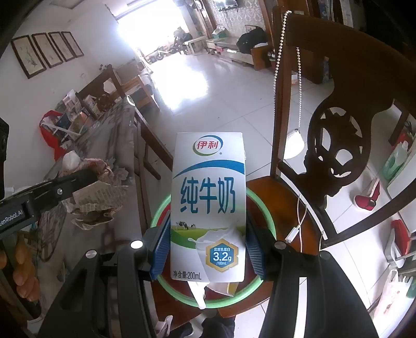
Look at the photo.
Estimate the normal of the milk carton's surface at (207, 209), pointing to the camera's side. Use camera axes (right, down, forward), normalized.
[-0.06, -0.26, -0.96]
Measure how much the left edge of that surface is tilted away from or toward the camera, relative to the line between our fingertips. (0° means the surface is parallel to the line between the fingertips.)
3° away
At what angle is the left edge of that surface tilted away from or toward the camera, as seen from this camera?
4° away
